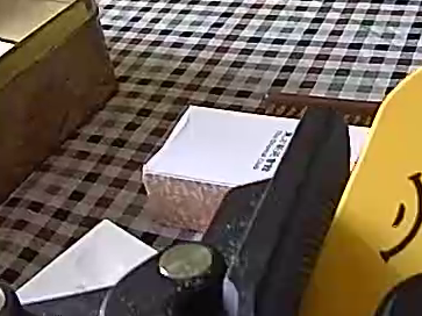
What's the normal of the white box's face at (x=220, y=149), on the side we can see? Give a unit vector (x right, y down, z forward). (-0.23, -0.76, -0.61)
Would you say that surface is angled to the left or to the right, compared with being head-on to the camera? left
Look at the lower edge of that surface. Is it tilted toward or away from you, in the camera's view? toward
